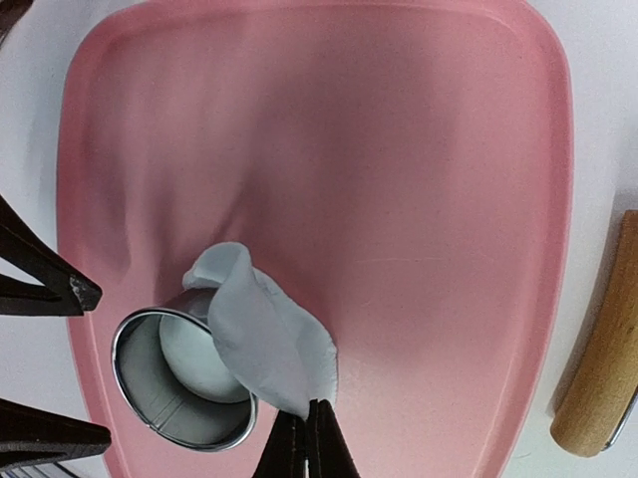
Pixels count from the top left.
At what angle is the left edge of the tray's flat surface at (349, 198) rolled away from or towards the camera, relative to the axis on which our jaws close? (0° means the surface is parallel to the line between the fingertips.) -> away by 10 degrees
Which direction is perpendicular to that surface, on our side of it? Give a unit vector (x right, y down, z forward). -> [-0.15, 0.13, -0.98]
